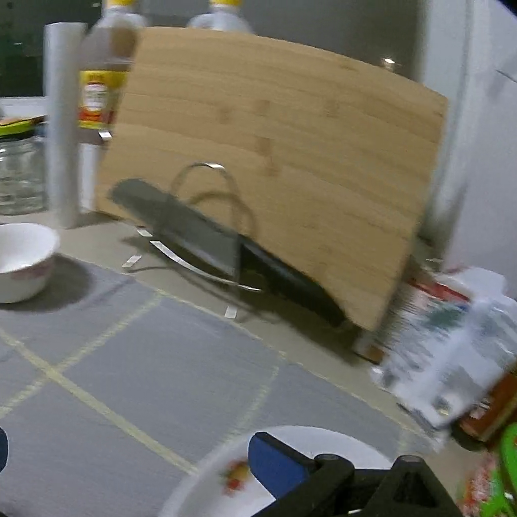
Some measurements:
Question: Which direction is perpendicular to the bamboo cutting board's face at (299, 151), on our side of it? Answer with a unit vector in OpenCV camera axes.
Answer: x=-0.25, y=0.03, z=-0.97

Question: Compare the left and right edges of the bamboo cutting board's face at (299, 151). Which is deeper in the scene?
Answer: Left

